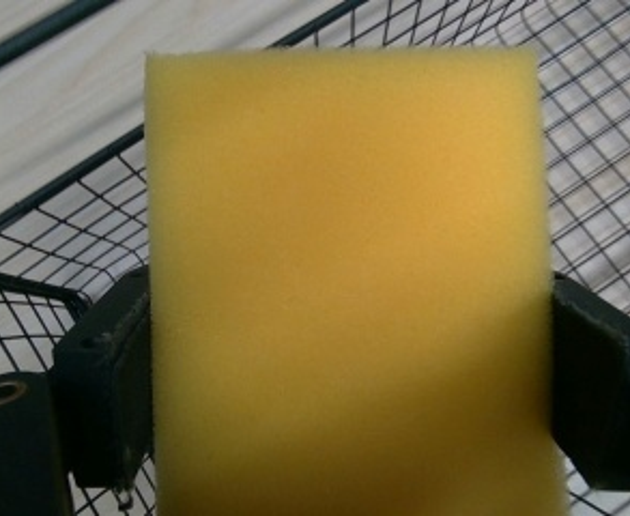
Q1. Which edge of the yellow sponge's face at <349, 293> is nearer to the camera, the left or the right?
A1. left

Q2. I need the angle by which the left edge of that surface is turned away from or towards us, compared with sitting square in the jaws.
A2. 2 degrees towards

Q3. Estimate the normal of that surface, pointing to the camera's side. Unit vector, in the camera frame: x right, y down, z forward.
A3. x=0.08, y=0.01, z=-1.00

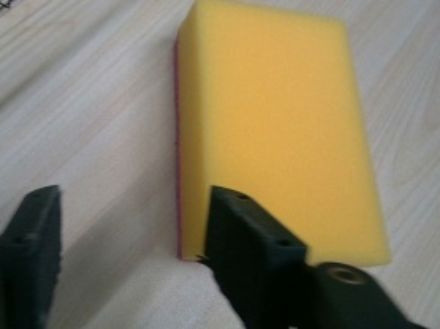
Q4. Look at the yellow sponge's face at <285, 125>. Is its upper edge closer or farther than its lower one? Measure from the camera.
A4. farther

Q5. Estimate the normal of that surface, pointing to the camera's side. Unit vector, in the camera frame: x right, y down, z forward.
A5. x=0.43, y=-0.32, z=-0.84

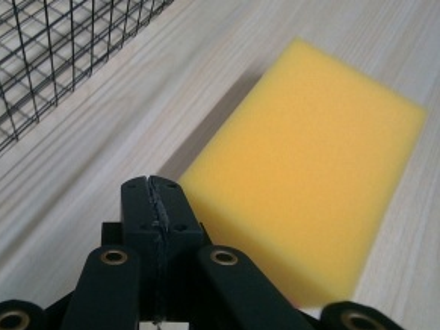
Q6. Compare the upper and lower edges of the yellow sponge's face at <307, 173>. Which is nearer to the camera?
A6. lower

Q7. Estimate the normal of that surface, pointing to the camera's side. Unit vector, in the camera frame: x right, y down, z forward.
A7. x=0.34, y=-0.46, z=-0.82

